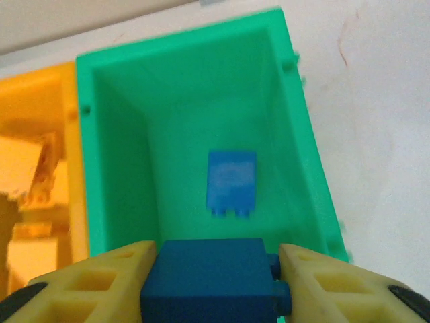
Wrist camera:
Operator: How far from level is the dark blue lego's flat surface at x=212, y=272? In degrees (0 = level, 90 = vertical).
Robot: 69 degrees
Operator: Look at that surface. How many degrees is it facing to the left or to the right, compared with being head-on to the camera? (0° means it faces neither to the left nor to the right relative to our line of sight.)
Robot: 5 degrees left
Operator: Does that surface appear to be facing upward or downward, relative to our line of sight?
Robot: Up
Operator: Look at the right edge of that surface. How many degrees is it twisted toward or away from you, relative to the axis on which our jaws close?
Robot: 3 degrees toward
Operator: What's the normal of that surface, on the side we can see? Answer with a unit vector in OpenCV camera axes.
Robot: (-0.05, -0.98, -0.19)
